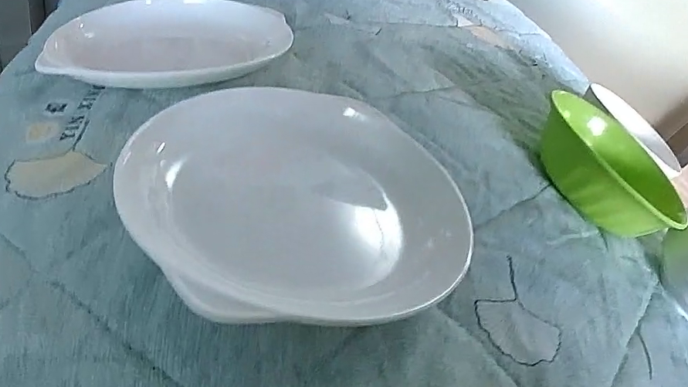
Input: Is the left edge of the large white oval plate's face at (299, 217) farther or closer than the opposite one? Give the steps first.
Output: Normal (right, down, forward): [0.31, -0.70, -0.64]
Result: Closer
